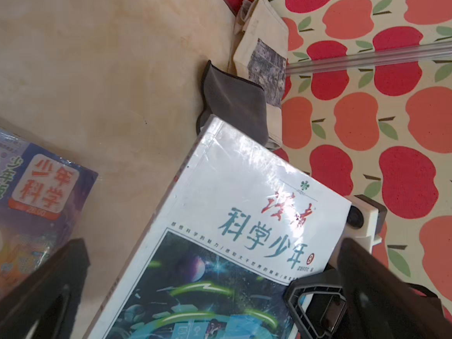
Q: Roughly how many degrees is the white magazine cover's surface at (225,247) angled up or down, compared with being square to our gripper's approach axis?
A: Up by 16 degrees.
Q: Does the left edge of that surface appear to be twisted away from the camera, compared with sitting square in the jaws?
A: Nope.
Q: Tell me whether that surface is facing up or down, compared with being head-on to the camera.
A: Down.
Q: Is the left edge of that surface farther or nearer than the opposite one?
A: Nearer.
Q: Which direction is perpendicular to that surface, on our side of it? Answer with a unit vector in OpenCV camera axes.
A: (0.39, 0.38, -0.84)
